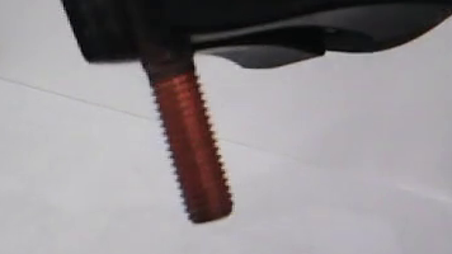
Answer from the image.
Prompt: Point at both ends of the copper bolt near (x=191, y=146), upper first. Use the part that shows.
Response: (x=171, y=70) and (x=211, y=221)

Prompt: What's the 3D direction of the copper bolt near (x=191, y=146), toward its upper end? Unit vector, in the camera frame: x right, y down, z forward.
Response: (-0.25, -0.96, -0.11)

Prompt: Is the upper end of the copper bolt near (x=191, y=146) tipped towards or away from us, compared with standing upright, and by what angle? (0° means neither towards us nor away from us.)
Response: away from us by 15 degrees

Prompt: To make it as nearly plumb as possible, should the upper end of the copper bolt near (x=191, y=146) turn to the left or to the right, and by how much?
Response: turn it to the right by 25 degrees

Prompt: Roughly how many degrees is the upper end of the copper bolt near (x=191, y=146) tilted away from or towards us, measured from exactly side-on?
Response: towards us by 7 degrees

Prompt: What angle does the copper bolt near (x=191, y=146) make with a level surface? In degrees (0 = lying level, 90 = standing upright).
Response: 62 degrees

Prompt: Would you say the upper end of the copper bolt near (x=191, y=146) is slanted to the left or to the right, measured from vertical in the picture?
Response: to the left

